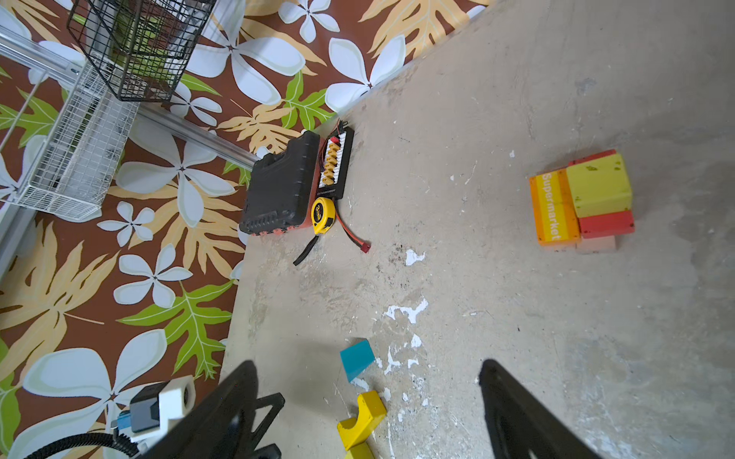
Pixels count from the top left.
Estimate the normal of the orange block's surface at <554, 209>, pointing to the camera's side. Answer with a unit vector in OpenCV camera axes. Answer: [-0.67, -0.27, -0.70]
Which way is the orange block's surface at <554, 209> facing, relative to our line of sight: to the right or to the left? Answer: to the left
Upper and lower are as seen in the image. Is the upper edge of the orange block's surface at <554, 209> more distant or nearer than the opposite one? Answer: more distant
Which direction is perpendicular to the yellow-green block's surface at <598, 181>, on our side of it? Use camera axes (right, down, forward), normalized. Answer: [-0.68, -0.25, -0.69]
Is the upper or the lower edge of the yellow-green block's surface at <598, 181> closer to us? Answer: the lower edge
